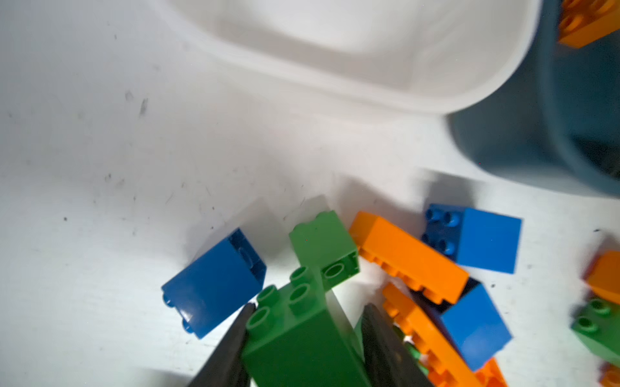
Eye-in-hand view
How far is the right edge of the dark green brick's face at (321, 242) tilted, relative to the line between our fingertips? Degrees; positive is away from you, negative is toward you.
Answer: -16
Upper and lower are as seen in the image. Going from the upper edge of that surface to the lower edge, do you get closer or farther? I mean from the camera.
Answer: Closer
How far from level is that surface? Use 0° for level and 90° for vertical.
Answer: 51°
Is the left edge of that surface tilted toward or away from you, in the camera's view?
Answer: Away
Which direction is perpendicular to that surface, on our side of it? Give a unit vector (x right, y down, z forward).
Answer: [-0.27, -0.68, -0.68]
